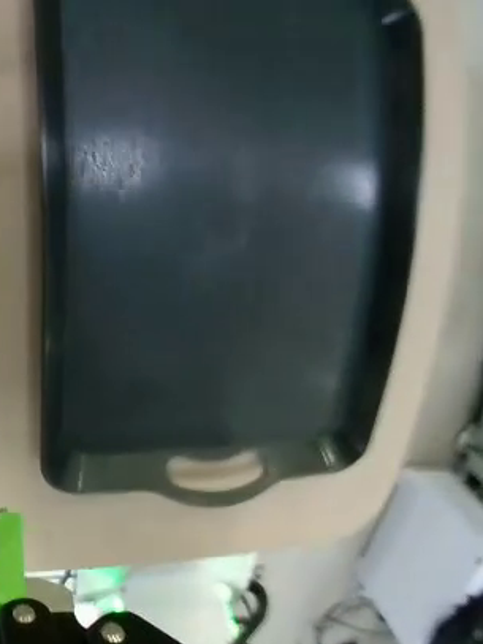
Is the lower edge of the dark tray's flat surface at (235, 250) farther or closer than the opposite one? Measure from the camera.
farther
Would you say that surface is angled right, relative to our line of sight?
yes
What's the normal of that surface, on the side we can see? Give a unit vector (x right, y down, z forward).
x=0.42, y=0.34, z=-0.84
